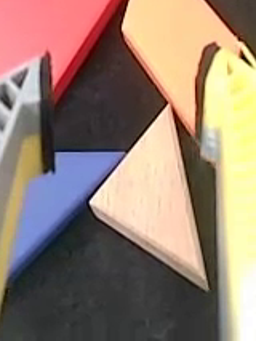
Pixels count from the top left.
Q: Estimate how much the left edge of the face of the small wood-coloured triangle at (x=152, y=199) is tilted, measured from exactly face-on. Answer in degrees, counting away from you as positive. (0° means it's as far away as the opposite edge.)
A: 1
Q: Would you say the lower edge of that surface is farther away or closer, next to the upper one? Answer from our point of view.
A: closer
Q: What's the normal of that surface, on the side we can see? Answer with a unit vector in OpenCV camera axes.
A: (-0.04, -0.33, -0.94)
